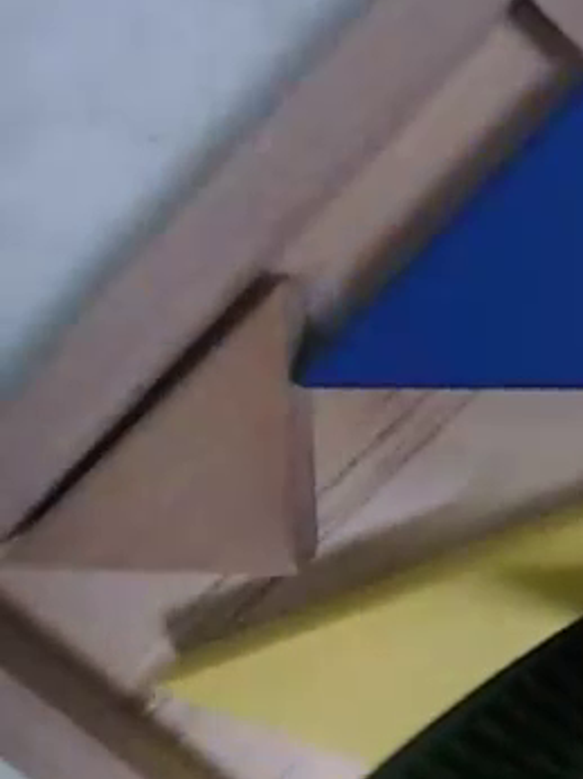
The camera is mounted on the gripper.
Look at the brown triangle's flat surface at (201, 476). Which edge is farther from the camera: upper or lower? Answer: the lower edge
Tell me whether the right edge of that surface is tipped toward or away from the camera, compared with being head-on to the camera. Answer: toward the camera
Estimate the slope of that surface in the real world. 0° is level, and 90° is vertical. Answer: 3°
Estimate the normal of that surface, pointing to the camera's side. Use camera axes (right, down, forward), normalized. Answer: (-0.36, 0.24, -0.90)
